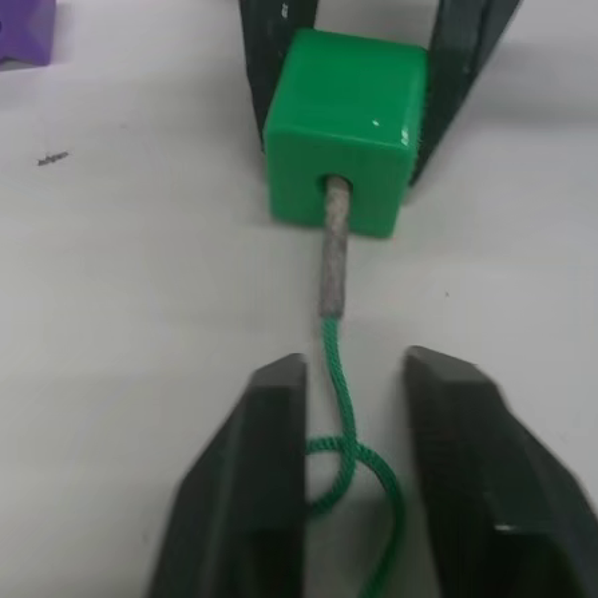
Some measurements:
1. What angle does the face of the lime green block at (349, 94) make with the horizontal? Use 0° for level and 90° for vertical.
5°.
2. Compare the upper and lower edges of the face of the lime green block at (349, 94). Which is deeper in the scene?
The upper edge.
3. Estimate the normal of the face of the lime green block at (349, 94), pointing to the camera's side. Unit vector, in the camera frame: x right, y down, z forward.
x=0.01, y=-0.44, z=-0.90
